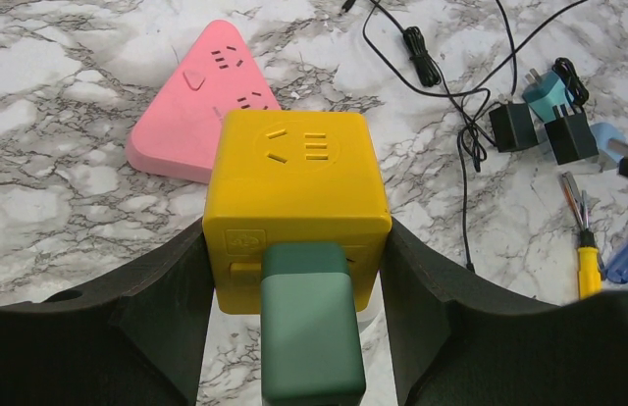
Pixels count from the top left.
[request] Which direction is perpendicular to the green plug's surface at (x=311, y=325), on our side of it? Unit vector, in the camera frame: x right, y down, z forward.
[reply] x=0.08, y=-0.64, z=-0.76
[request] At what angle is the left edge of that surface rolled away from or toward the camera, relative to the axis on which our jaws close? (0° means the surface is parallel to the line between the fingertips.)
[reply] 5 deg toward
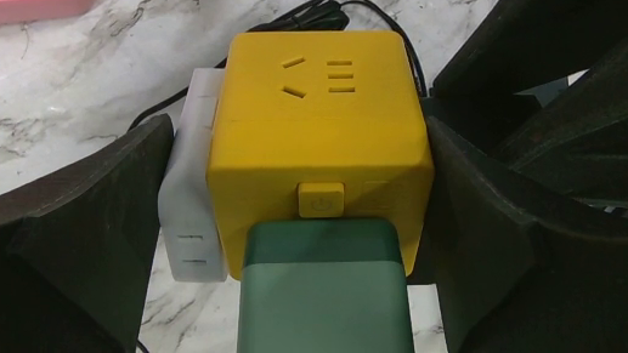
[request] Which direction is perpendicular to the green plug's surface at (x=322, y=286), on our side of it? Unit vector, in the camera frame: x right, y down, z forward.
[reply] x=-0.01, y=-0.57, z=-0.82
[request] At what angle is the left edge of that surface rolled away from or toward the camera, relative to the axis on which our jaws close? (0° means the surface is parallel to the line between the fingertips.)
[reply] 1 deg away
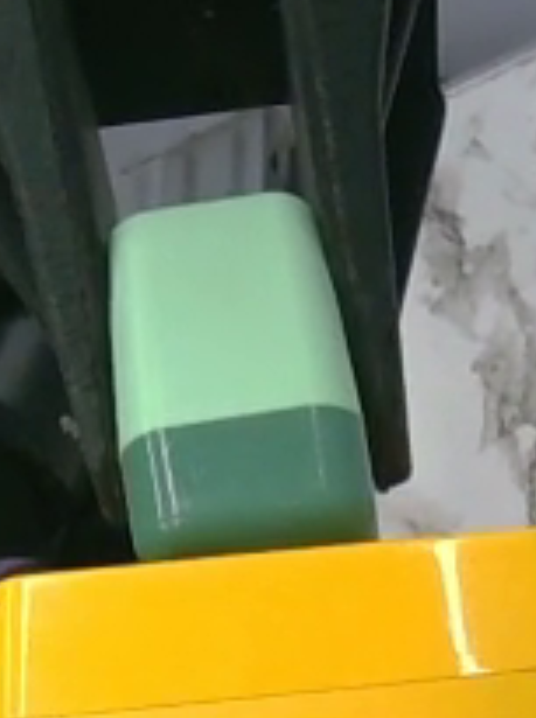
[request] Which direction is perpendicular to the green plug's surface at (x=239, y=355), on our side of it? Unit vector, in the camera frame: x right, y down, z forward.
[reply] x=-0.12, y=-0.61, z=-0.78
